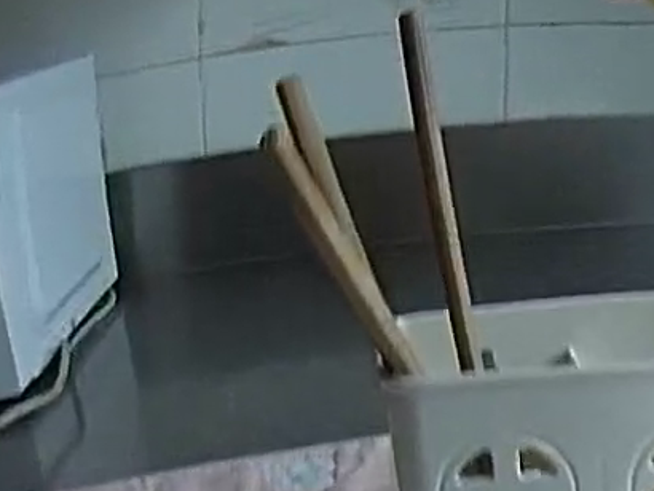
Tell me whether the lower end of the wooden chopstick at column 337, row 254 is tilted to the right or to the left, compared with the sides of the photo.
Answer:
Right
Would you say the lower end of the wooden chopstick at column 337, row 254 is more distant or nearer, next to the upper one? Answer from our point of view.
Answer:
More distant
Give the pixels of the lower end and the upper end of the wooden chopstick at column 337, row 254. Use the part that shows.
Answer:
column 411, row 378 and column 267, row 129
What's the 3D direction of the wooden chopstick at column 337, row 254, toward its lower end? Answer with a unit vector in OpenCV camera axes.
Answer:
[0.47, 0.77, 0.43]
